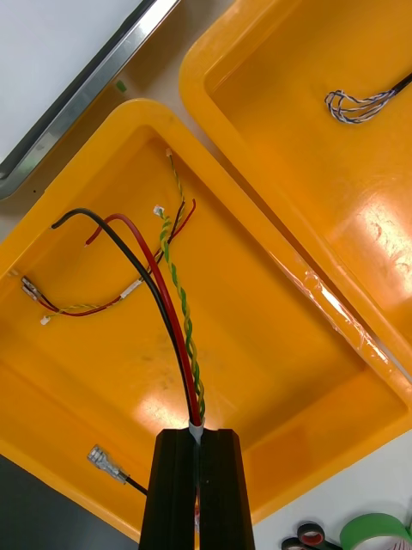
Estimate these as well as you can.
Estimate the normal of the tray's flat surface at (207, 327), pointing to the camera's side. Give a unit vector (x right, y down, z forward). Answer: [0.03, 0.35, -0.94]
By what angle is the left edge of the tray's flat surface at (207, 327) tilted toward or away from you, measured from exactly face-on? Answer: 2 deg toward me
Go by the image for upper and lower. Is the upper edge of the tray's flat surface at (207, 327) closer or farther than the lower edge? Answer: closer
